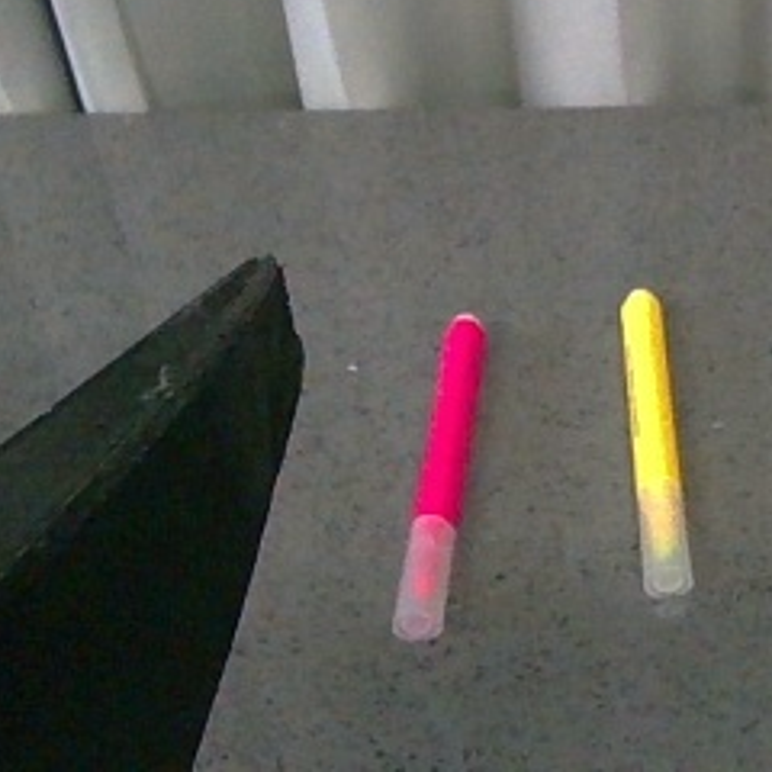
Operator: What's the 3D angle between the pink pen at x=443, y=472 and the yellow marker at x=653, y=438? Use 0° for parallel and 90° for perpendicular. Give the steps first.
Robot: Ends: lower x=416, y=642; upper x=468, y=316
Axis, upper to lower (right, down, forward): (-0.14, 0.74, -0.66)
Other ends: upper x=639, y=290; lower x=669, y=596
Other axis, lower to upper: (0.07, -0.73, 0.68)
Result: 4 degrees.
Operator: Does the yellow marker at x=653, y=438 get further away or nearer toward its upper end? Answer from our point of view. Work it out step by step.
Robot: Ends: upper x=639, y=290; lower x=669, y=596
Axis, lower to upper (right, down, forward): (0.07, -0.73, 0.68)
Result: Further away.
